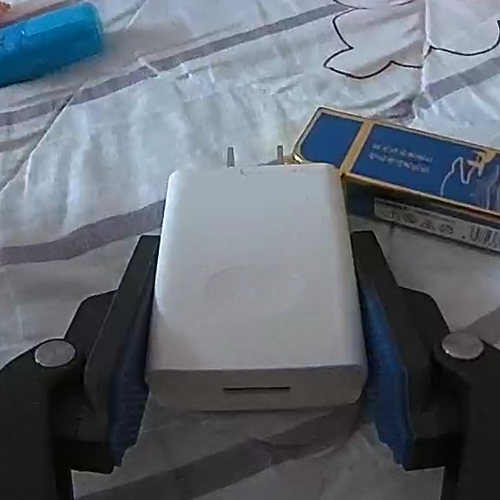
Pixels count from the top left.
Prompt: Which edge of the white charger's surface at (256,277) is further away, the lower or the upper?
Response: The upper edge.

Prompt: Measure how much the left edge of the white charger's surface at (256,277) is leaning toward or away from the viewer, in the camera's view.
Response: Away from the viewer by 3 deg.

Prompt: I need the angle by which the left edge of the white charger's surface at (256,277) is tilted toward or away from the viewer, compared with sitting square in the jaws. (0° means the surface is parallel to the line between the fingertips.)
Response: Away from the viewer by 3 deg.

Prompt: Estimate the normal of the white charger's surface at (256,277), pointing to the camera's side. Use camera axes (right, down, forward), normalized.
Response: x=-0.05, y=-0.55, z=-0.83

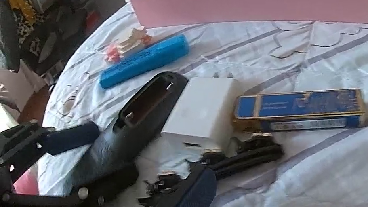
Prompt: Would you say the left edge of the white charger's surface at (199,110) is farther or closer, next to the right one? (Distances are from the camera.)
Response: Farther.

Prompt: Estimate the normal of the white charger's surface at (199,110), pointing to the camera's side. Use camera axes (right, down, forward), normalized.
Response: x=-0.40, y=-0.65, z=-0.65

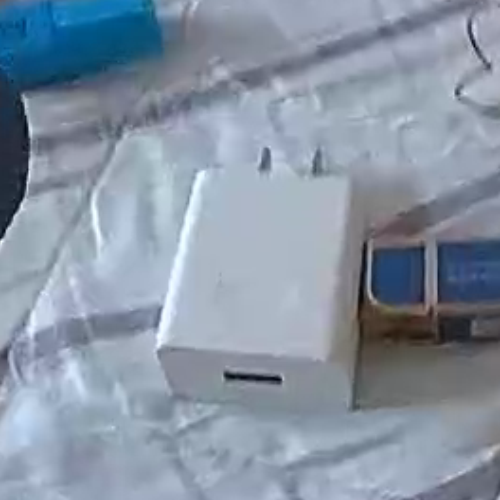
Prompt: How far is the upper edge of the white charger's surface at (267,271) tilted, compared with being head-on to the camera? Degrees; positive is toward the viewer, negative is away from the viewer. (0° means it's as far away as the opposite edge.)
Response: -34

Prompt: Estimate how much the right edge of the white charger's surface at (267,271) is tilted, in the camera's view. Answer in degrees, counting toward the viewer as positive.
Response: 9

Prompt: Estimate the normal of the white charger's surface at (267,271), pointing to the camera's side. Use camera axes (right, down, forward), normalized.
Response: x=-0.14, y=-0.57, z=-0.81

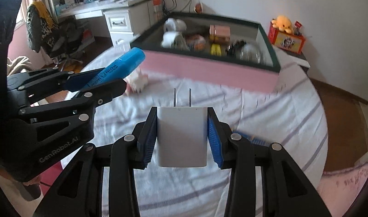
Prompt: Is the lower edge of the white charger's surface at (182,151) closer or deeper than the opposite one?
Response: Deeper.

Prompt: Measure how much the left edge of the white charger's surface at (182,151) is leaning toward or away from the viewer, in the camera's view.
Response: Away from the viewer by 5 deg.

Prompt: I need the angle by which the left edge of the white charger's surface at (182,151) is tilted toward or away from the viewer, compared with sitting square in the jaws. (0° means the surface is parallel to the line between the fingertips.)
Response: Away from the viewer by 5 deg.

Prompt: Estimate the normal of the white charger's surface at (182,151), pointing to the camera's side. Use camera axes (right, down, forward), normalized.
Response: x=-0.07, y=0.15, z=-0.99

